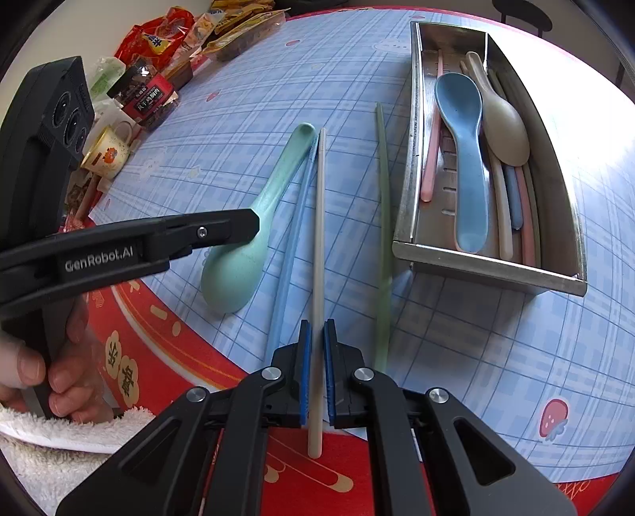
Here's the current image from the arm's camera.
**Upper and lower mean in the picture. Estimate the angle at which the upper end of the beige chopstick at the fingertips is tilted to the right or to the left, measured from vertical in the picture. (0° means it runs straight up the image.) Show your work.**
Ends: upper column 321, row 127; lower column 315, row 459
Result: 1 degree right.

